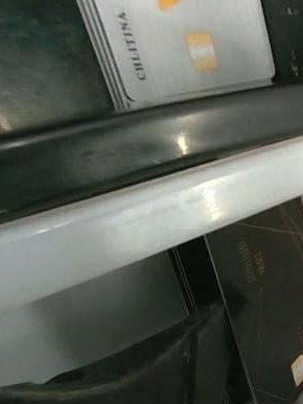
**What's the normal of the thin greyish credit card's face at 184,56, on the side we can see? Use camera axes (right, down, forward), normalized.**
x=0.29, y=0.09, z=-0.95

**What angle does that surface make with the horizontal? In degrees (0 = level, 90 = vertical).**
2 degrees

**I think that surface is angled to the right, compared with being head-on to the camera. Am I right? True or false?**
true

